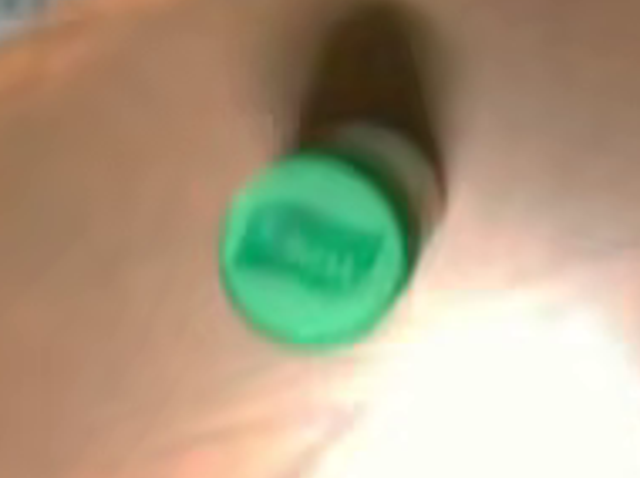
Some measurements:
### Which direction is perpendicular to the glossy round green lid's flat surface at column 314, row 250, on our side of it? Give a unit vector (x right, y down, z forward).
x=-0.28, y=0.25, z=-0.93

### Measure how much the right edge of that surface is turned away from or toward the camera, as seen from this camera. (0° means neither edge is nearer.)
17 degrees toward

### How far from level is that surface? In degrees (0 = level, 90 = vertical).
1 degree

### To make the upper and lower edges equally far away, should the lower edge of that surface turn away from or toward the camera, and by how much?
turn it 15 degrees toward the camera

